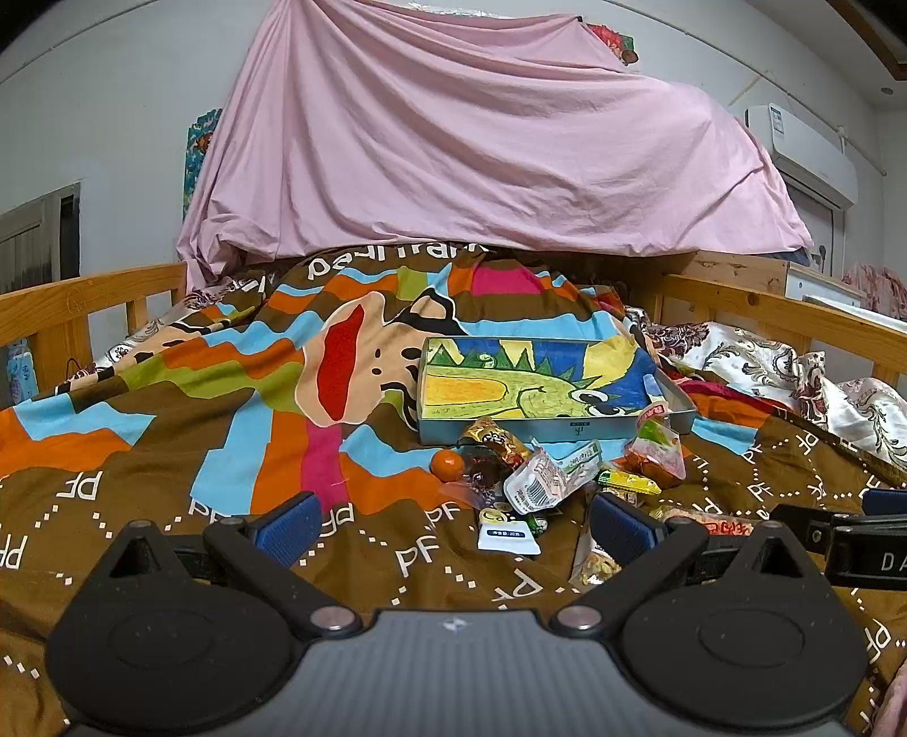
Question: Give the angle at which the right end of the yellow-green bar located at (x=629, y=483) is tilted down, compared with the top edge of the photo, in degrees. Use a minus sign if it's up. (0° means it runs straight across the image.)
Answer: 12

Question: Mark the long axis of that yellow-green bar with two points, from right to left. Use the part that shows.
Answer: (x=661, y=490) and (x=597, y=476)

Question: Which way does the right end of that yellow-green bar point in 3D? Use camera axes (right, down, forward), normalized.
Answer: [0.96, 0.22, -0.18]

